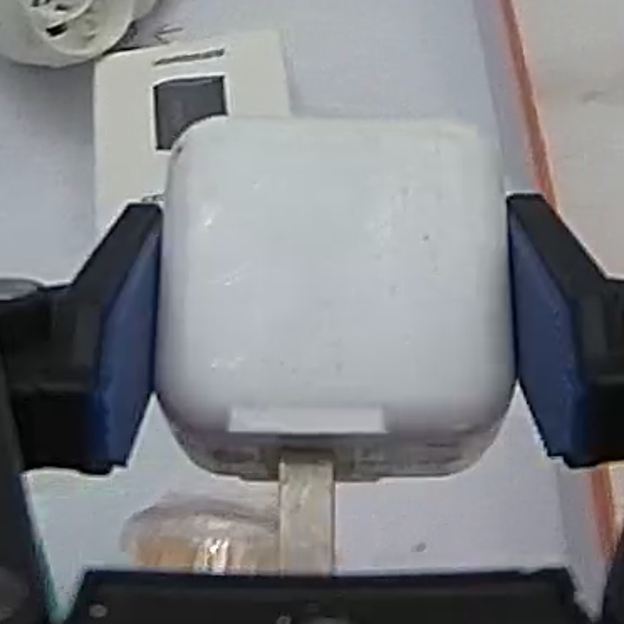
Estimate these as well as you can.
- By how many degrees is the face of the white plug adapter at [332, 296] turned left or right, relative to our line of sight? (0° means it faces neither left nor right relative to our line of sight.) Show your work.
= Normal (right, down, forward): x=0.04, y=-0.41, z=-0.91
Result: right by 4 deg
